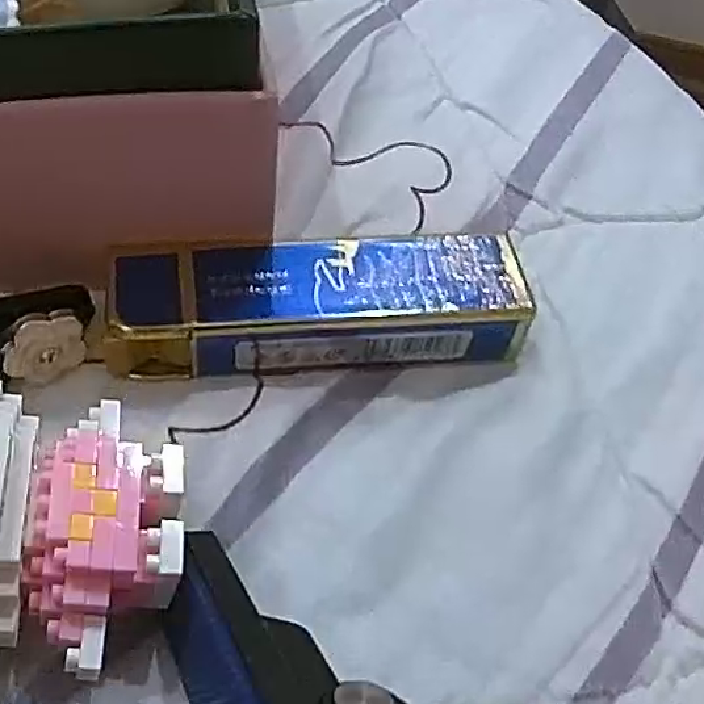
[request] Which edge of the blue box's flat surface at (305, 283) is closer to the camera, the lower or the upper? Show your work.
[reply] Normal (right, down, forward): x=0.14, y=-0.58, z=-0.80
Result: lower
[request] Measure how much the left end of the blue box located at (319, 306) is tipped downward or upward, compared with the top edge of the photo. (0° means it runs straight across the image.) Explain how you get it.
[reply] Ends: left (102, 318); right (533, 294)
Result: down by 3°
